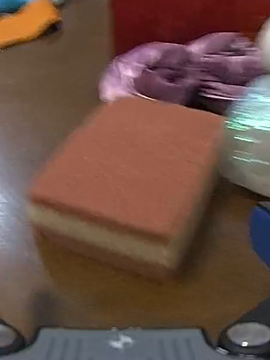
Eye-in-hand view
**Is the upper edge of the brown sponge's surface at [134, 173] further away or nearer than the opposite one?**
further away

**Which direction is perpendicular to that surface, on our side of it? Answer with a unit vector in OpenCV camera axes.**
[-0.01, -0.76, -0.65]

